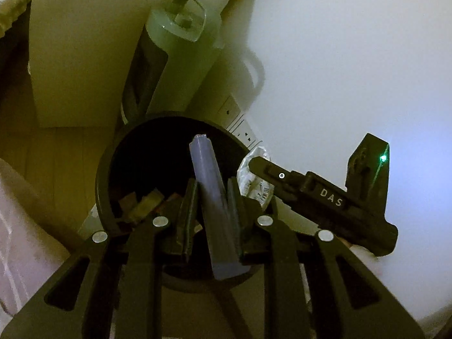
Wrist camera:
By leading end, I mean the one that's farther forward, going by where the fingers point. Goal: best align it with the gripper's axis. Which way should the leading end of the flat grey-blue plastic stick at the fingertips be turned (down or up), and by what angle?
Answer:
Turn it 31° down
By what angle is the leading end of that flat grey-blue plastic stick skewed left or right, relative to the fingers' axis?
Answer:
12° left
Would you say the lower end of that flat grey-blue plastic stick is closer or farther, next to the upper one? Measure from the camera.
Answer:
Closer
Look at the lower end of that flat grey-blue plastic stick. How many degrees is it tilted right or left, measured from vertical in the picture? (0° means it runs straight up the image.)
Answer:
12° right
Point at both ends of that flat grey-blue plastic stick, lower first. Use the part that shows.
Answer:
231,278 and 200,134
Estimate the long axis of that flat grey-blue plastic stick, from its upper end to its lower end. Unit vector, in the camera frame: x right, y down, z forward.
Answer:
x=0.22, y=0.82, z=-0.53
